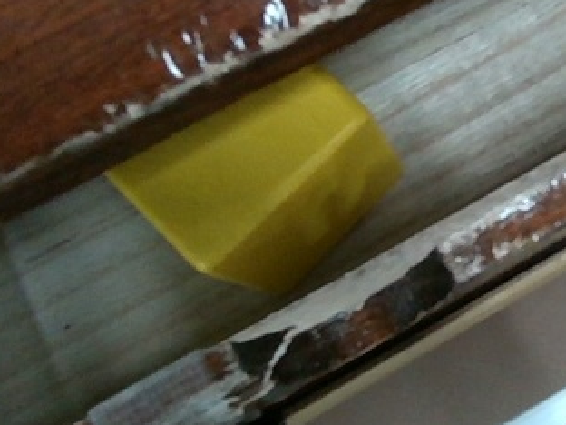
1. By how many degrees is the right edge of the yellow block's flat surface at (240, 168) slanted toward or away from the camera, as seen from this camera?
11° toward
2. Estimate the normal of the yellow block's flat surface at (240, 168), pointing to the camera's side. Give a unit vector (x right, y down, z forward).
(-0.14, 0.03, -0.99)
